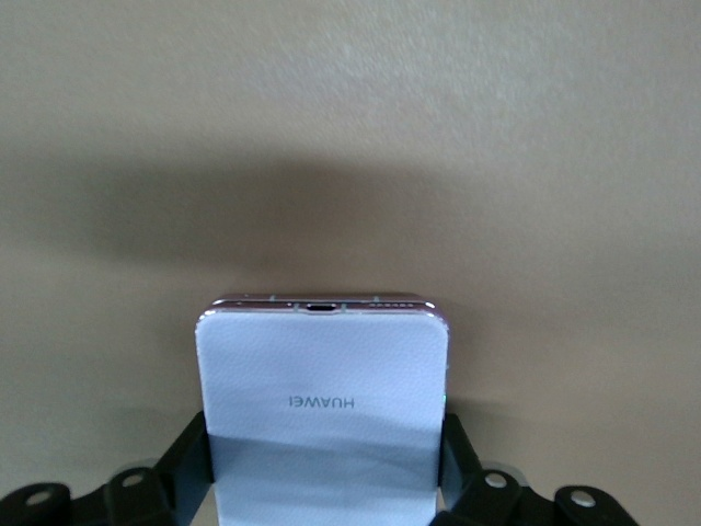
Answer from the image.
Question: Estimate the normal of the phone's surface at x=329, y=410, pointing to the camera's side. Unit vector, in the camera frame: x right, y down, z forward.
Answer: [0.01, 0.26, -0.97]

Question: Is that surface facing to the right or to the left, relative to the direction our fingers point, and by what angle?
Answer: Right by 1 deg

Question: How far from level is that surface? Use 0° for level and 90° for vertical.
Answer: 2 deg

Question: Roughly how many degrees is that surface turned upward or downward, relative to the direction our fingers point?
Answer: Down by 11 deg

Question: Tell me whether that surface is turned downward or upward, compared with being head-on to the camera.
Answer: Down

